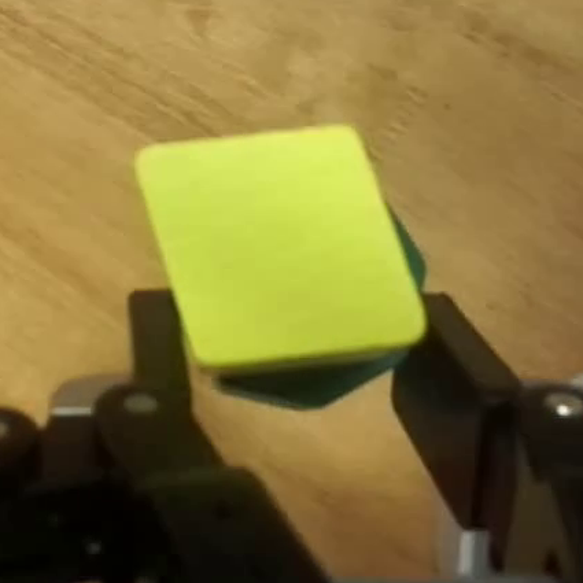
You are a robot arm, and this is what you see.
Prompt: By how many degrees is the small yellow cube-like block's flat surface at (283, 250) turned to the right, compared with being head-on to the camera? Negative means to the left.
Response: 6

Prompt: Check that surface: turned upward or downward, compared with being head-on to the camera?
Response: Upward.

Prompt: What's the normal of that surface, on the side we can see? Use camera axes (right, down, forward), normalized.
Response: (0.11, -0.38, -0.92)

